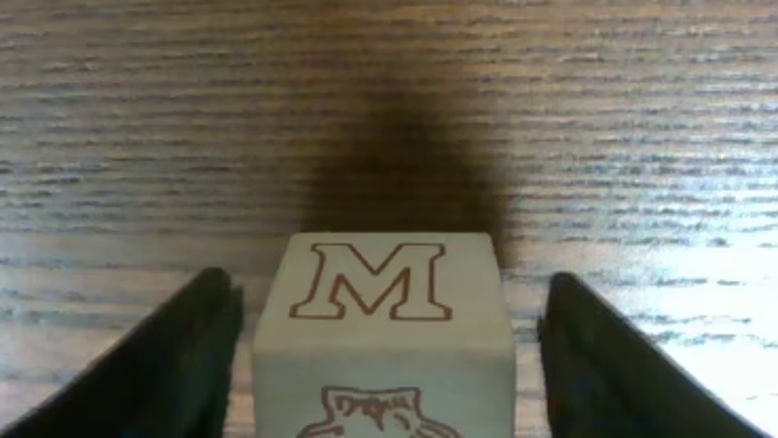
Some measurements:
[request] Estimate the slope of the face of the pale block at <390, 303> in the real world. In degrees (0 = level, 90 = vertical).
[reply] 84 degrees
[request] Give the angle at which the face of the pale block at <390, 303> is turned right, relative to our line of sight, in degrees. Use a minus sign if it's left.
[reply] -2
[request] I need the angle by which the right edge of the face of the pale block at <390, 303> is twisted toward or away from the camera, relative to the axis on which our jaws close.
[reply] toward by 2 degrees
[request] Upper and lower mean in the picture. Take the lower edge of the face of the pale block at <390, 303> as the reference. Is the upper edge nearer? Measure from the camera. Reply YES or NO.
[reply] NO
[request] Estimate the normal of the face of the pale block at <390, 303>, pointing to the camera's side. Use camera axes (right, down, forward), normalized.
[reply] [-0.02, -0.87, -0.50]
